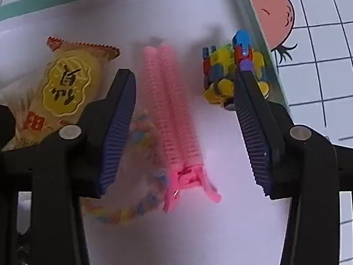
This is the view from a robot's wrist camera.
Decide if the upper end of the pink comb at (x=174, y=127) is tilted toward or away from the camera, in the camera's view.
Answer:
Away.
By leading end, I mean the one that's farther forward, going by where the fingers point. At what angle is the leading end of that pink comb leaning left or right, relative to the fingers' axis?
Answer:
17 degrees left.
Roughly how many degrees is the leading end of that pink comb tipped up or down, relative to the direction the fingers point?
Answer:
35 degrees up.
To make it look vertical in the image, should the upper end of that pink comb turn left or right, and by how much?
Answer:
Turn it 15 degrees right.
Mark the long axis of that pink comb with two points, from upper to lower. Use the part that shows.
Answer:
(x=153, y=45) and (x=196, y=207)
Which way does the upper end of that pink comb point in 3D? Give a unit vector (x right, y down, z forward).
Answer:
(-0.24, -0.94, 0.24)
